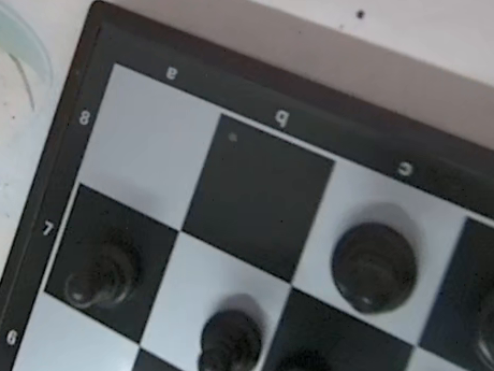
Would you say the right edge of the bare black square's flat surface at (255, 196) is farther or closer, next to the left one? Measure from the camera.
closer
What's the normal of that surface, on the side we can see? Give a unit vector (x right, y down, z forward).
(-0.21, 0.08, -0.97)
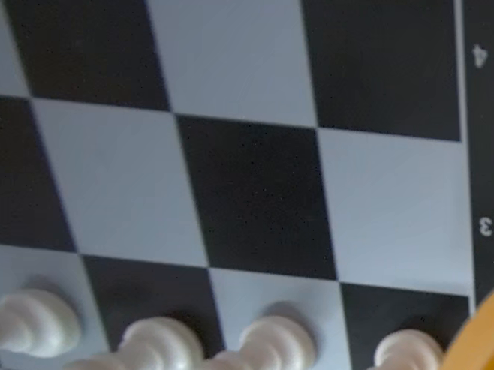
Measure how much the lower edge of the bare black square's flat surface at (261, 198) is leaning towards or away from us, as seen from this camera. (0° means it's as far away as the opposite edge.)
away by 10°
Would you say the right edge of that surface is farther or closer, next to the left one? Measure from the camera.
closer
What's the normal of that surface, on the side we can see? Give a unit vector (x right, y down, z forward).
(-0.65, 0.12, -0.75)
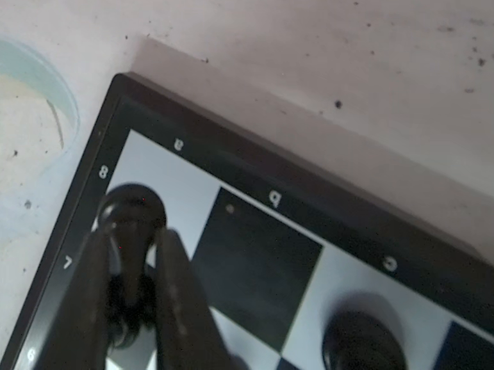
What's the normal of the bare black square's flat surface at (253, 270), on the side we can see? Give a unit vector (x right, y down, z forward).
(-0.11, 0.20, -0.97)
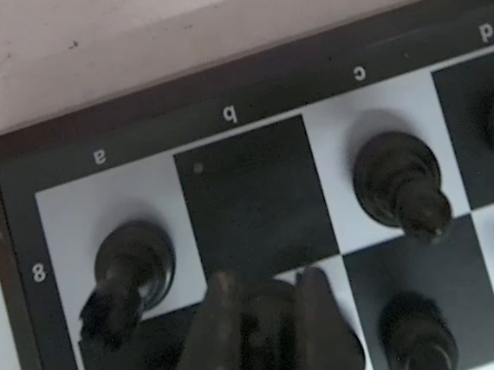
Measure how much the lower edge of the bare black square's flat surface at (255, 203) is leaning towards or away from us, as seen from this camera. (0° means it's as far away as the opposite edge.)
away by 16°
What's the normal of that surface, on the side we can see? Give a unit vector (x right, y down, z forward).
(-0.04, 0.25, -0.97)
